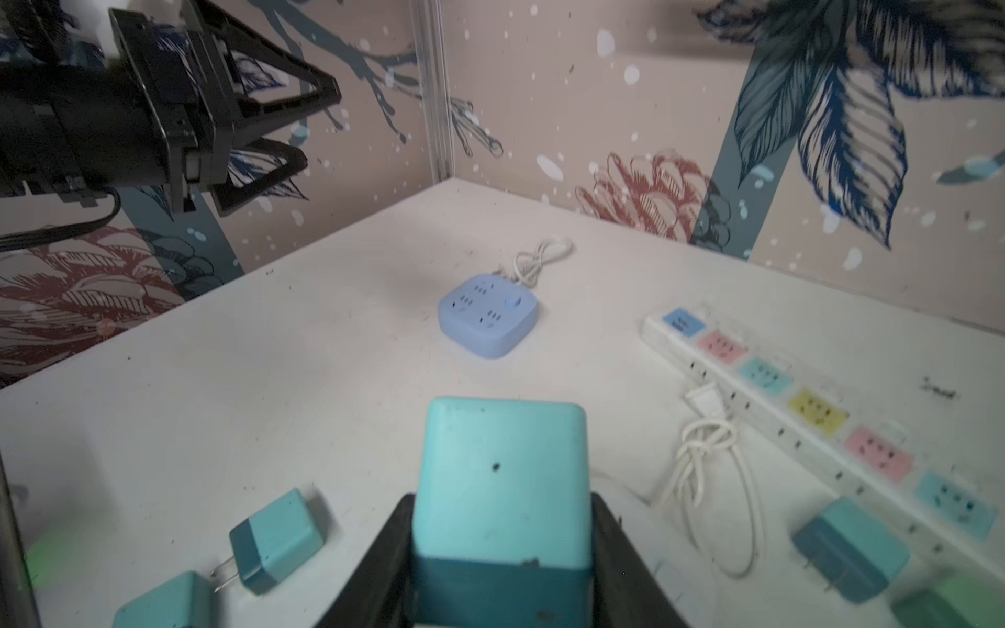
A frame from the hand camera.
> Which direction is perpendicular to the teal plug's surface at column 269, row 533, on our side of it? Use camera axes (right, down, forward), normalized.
[0.02, -0.77, -0.63]
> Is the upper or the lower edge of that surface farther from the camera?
the upper edge
